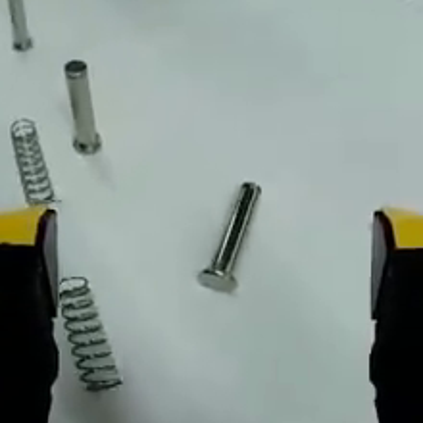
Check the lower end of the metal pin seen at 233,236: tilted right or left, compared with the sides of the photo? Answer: left
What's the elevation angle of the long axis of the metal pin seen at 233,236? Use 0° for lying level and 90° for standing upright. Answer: 4 deg
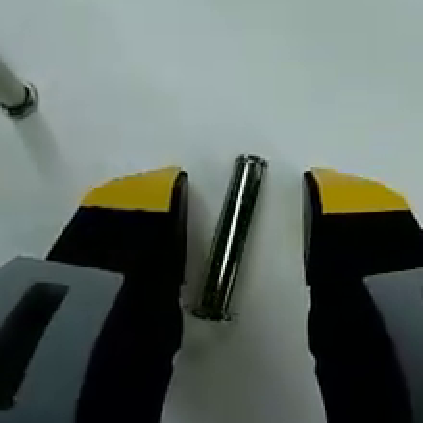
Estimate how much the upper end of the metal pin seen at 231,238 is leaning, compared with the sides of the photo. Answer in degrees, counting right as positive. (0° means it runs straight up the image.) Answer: 14
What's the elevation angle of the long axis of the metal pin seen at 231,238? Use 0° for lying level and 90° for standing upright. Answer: 2 deg
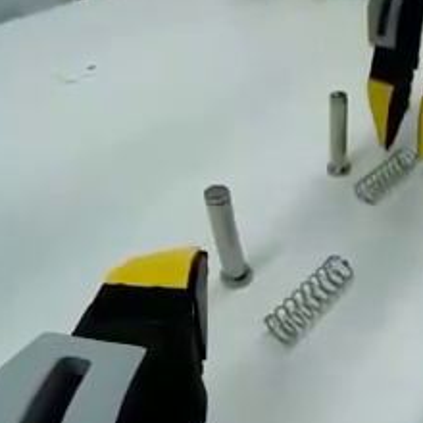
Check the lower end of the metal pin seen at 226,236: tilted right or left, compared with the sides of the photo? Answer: right
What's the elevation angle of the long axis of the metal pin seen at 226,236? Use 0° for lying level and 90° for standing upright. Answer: 86 deg
